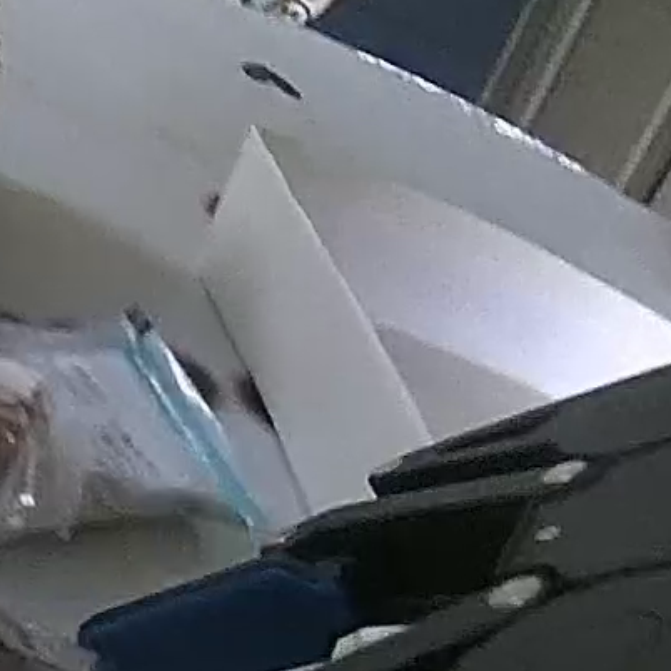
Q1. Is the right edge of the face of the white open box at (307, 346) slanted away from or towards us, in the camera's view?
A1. Towards us

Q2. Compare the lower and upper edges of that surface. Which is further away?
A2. The upper edge

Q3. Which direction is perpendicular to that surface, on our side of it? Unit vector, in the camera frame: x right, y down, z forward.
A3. x=-0.86, y=-0.14, z=-0.50

